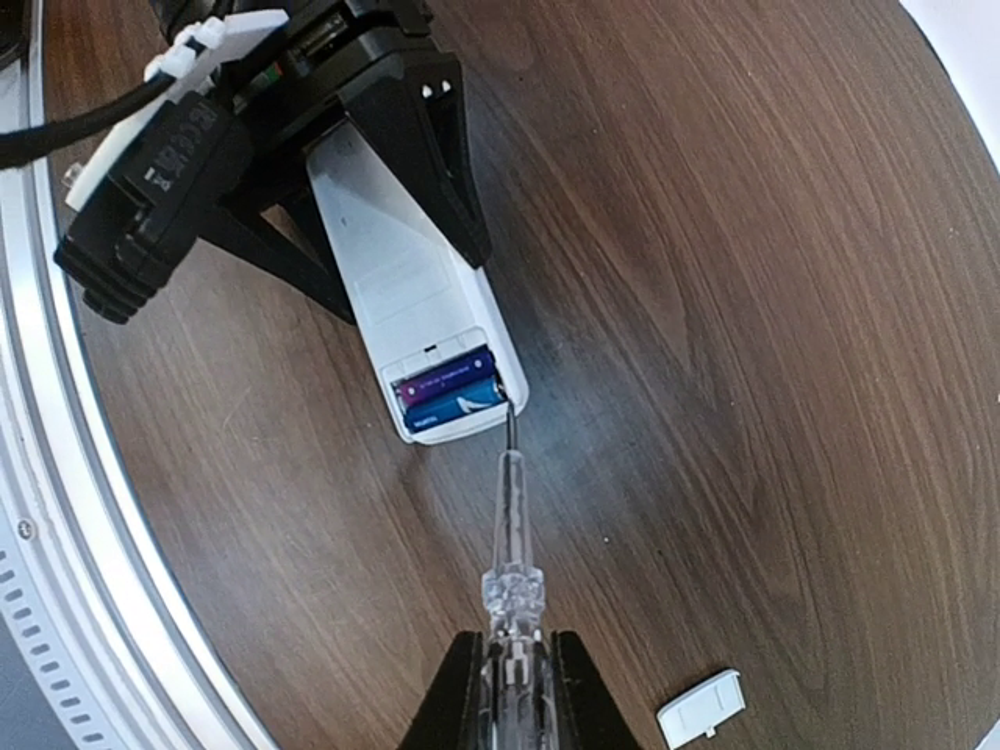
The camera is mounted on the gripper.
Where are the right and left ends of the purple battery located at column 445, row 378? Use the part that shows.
column 493, row 359 and column 398, row 397
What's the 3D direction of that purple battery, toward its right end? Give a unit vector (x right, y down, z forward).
(0.86, -0.33, -0.40)
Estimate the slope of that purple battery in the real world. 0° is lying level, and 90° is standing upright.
33°
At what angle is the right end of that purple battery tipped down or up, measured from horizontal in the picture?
Up by 22°
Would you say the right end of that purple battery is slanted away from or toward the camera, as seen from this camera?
Toward the camera
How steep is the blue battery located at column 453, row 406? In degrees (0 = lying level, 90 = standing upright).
33°
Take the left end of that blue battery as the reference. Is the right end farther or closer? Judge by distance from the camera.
Closer
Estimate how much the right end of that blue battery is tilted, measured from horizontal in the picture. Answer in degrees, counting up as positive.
20
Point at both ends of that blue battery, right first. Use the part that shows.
column 501, row 388 and column 405, row 423
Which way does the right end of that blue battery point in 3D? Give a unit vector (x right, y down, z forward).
(0.86, -0.33, -0.40)
